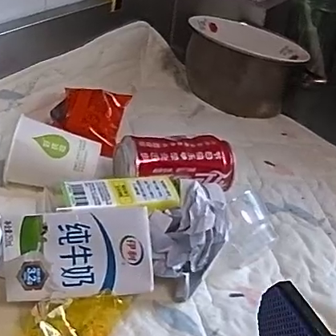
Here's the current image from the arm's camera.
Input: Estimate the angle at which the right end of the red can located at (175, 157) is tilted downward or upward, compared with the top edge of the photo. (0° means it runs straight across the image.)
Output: 2 deg down.
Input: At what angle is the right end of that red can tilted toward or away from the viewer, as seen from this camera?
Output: 21 deg away.
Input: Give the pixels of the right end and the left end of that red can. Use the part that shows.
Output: (235, 160) and (114, 155)
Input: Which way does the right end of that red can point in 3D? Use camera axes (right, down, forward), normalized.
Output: x=0.94, y=0.04, z=0.34
